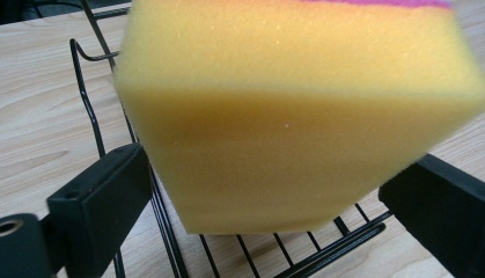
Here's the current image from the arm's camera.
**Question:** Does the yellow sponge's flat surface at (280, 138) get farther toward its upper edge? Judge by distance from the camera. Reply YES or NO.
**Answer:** NO

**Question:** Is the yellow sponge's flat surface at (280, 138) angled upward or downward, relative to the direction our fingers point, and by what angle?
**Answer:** Down by 40°

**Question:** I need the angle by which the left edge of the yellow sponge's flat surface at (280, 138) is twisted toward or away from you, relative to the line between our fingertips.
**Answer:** Toward by 2°

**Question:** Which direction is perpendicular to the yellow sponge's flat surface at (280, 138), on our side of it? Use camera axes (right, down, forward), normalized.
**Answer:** (0.03, 0.84, -0.54)

